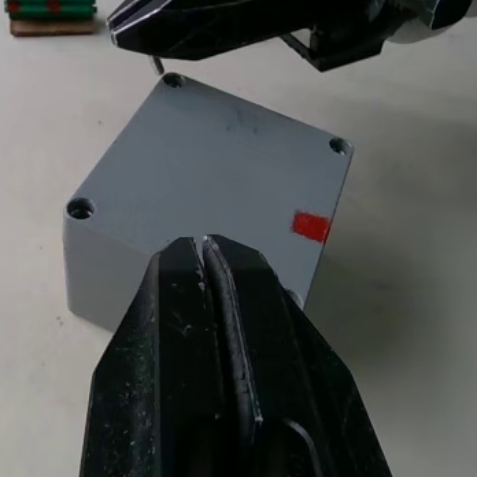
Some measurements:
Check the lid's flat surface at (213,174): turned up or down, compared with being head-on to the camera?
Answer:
up
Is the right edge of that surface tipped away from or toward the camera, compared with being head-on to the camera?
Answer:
away
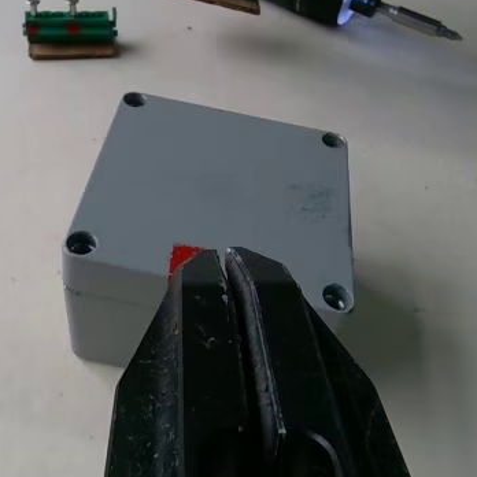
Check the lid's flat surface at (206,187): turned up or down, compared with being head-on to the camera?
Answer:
up
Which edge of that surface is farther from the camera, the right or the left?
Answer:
right
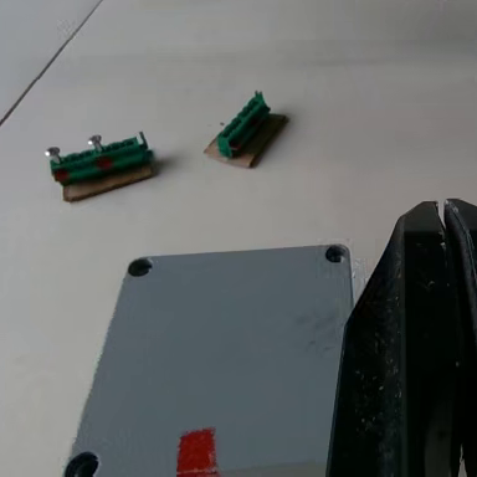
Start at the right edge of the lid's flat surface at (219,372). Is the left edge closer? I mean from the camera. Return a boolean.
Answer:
false
